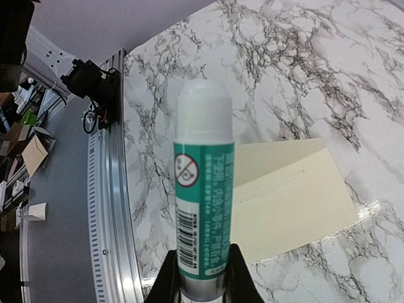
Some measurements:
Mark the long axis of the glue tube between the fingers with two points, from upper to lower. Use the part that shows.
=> <205, 79> and <201, 301>
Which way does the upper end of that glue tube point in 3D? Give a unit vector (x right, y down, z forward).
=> x=0.01, y=-0.99, z=-0.16
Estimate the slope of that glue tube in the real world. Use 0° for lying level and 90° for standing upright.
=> 30°
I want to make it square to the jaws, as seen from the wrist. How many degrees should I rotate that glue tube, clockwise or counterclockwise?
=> turn it counterclockwise by 1°
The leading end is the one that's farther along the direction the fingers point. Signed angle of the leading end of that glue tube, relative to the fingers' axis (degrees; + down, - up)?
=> -72
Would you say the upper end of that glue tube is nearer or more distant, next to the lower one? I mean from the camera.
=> nearer
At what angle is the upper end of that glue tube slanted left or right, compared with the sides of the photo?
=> right by 1°
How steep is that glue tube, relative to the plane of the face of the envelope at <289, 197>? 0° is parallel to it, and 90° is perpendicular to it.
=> 30°
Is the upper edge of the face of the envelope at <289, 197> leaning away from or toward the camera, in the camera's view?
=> away from the camera
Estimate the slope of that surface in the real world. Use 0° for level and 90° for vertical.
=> 1°
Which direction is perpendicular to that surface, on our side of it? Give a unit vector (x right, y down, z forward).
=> x=-0.42, y=-0.38, z=-0.83
